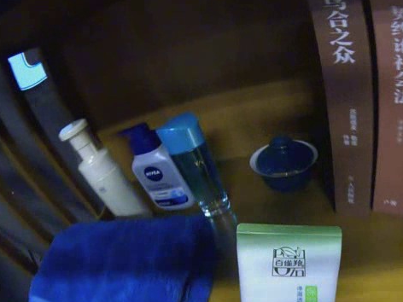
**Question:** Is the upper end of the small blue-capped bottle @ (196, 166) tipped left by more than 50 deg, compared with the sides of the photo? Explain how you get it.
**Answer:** Ends: upper (172, 117); lower (221, 216)
Result: No.

